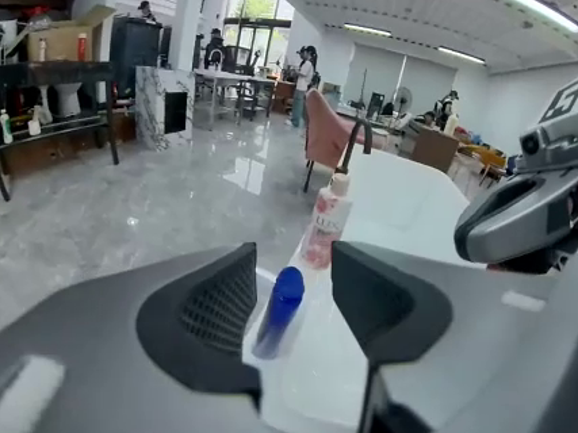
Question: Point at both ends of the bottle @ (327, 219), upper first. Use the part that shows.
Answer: (342, 173) and (310, 267)

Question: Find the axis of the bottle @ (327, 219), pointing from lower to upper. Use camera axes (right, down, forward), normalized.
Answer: [0.20, -0.80, -0.57]

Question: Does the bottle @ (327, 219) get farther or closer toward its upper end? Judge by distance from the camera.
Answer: Closer

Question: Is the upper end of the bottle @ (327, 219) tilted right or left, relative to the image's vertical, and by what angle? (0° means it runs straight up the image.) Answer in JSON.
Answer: {"direction": "right", "degrees": 19}

